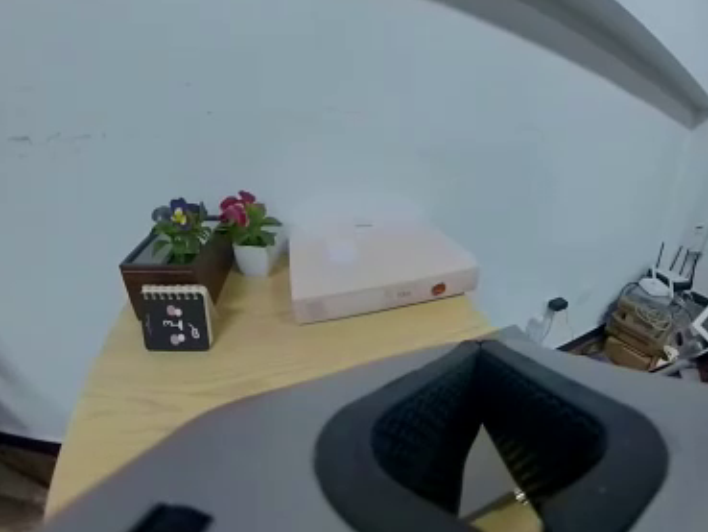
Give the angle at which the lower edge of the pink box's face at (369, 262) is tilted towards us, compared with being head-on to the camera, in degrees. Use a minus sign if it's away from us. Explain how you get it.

Normal (right, down, forward): (-0.01, -0.86, -0.51)
Result: 60

